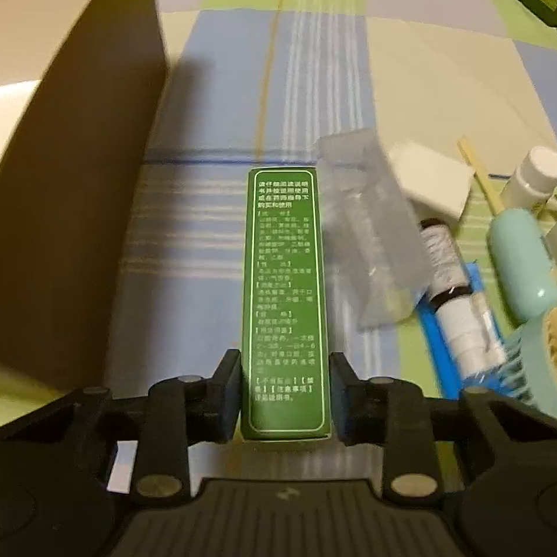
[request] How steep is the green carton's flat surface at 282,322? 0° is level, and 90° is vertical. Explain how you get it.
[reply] Normal (right, down, forward): [-0.03, -0.44, -0.90]
Up: [0.01, -0.40, -0.92]
Result: 3 deg
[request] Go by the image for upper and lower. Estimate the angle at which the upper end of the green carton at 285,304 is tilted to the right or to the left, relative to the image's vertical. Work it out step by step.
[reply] Ends: upper 284,167; lower 285,440
Result: 0 deg
